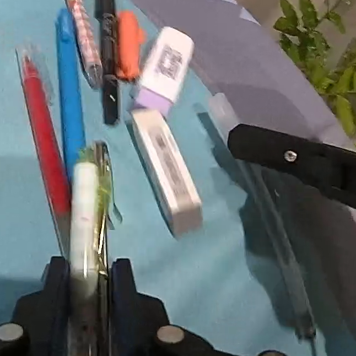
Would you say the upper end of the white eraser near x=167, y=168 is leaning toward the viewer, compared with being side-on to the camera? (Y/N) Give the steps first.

Ends: upper x=141, y=107; lower x=191, y=231
Axis, lower to upper (right, down, forward): [-0.36, -0.88, 0.31]
Result: N

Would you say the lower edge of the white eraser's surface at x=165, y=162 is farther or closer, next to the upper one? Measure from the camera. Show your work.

Normal (right, down, forward): [0.27, -0.43, -0.86]
Result: Closer.

